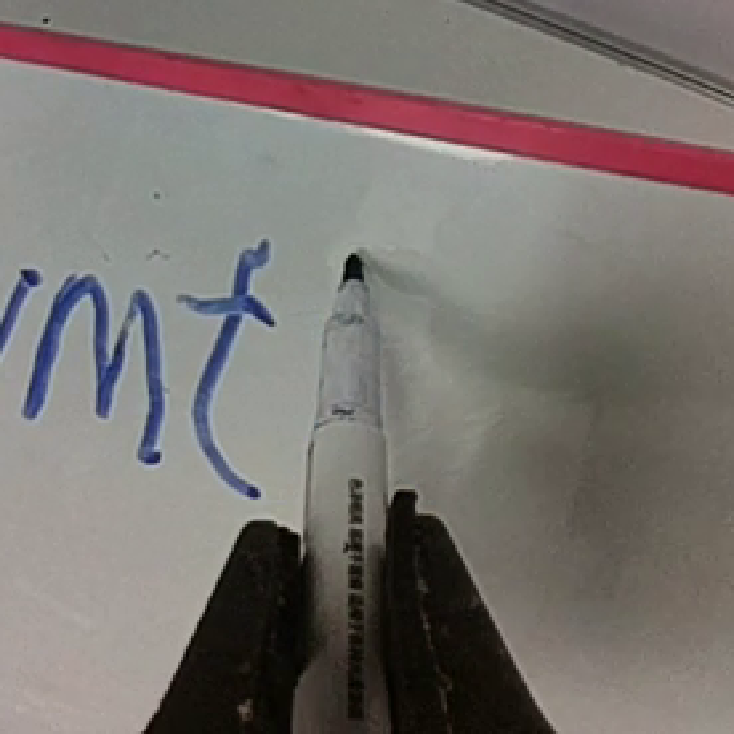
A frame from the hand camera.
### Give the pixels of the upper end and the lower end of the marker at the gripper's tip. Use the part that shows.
(351, 256) and (343, 733)

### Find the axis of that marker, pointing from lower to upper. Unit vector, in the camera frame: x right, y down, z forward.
(-0.01, -0.54, 0.84)

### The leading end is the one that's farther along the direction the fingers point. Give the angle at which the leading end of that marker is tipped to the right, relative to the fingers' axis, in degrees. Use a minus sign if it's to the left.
1

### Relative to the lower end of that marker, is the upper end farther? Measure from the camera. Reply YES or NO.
YES

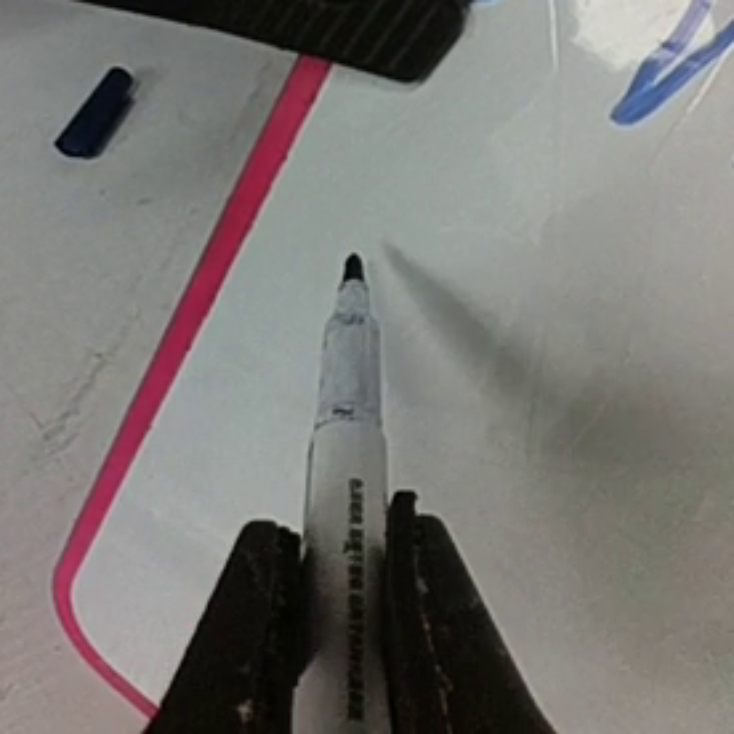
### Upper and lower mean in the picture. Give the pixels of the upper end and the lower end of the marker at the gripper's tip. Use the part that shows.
(351, 256) and (340, 733)

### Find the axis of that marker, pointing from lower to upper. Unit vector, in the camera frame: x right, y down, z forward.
(0.00, -0.63, 0.78)

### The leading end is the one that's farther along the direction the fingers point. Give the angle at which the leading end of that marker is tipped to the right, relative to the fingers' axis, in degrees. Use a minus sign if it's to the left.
2

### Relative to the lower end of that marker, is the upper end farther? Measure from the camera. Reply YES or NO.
YES

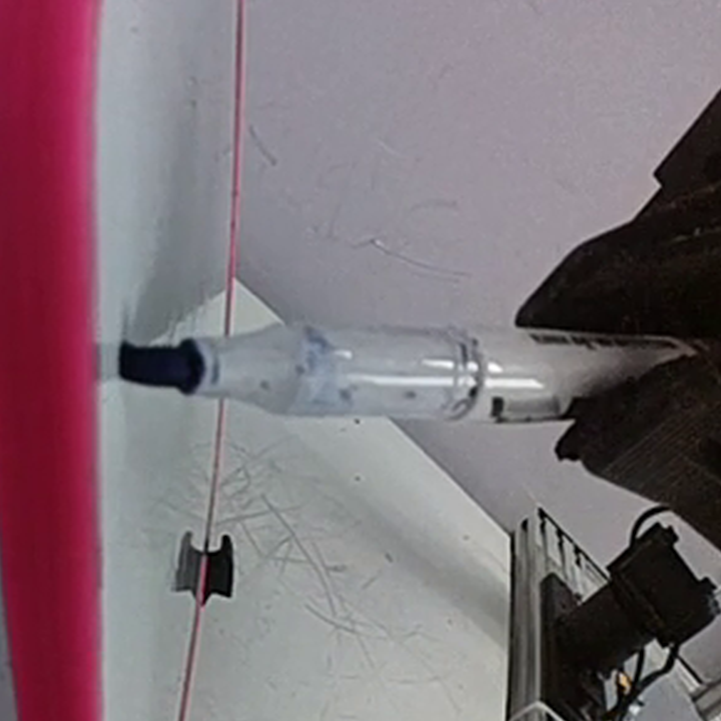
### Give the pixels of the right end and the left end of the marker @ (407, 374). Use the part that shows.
(695, 374) and (120, 377)

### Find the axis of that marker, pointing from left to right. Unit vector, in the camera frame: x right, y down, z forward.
(0.85, 0.00, 0.52)

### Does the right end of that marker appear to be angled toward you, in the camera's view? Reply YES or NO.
NO

